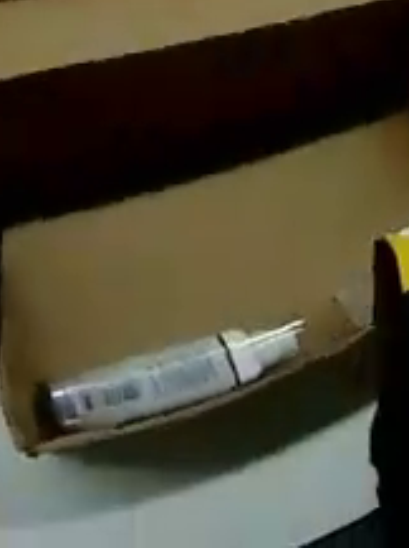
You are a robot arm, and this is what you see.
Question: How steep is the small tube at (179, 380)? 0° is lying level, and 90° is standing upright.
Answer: 2°

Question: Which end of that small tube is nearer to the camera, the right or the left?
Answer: the left end

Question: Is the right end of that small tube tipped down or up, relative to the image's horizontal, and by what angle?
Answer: up by 17°

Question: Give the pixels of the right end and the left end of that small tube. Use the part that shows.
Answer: (307, 333) and (47, 412)

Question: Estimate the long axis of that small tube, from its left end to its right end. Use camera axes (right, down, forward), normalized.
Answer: (0.92, -0.28, 0.29)

